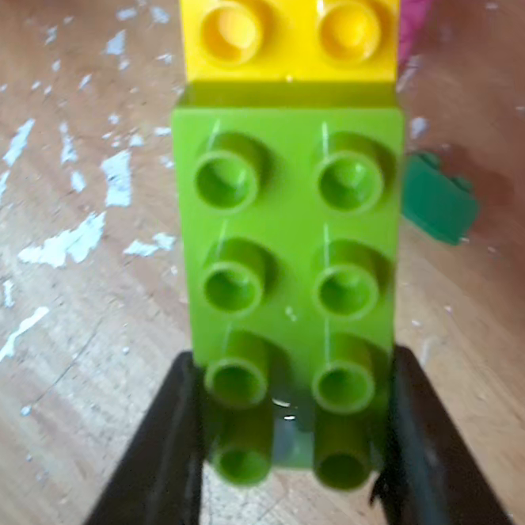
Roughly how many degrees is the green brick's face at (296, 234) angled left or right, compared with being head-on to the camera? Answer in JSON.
{"direction": "left", "degrees": 2}
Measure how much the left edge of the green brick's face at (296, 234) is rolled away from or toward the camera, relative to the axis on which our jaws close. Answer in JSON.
{"direction": "away", "degrees": 1}
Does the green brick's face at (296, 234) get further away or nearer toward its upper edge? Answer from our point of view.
nearer
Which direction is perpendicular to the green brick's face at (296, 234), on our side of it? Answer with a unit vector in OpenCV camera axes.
x=-0.09, y=0.55, z=-0.83
